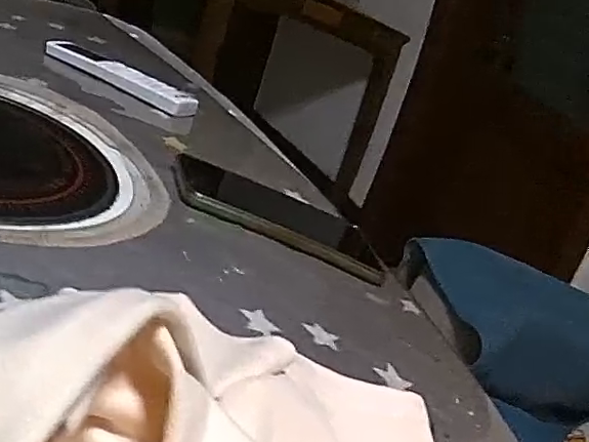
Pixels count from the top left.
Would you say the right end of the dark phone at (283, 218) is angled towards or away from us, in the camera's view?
Away.
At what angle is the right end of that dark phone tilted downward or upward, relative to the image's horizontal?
Down by 24°.
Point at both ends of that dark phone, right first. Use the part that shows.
(388, 268) and (174, 174)
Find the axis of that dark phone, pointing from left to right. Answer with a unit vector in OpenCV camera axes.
x=0.87, y=0.33, z=0.36
